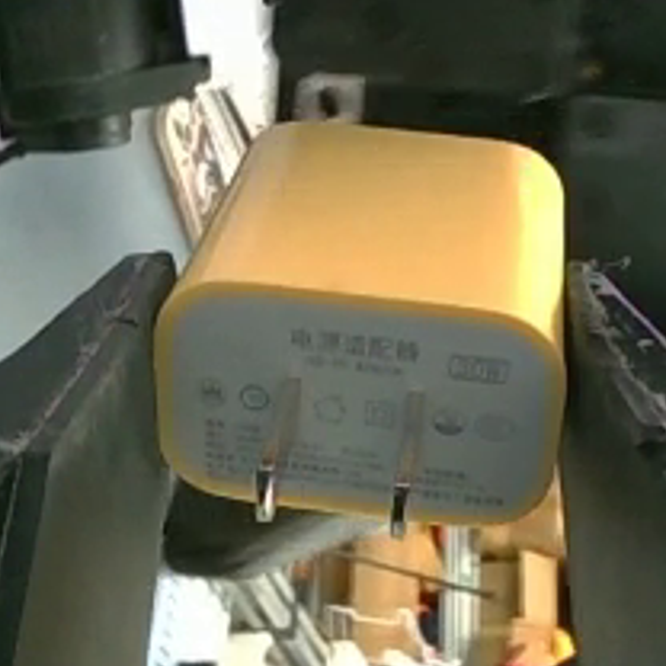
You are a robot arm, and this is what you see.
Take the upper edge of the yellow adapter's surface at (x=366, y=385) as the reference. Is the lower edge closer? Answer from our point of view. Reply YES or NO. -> NO
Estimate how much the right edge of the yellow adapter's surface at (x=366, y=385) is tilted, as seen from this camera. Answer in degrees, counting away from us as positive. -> -9
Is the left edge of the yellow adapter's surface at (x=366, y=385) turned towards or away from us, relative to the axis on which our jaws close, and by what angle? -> 7 deg away from us
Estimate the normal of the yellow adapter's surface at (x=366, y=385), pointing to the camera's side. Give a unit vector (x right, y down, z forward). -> (-0.15, 0.51, -0.85)
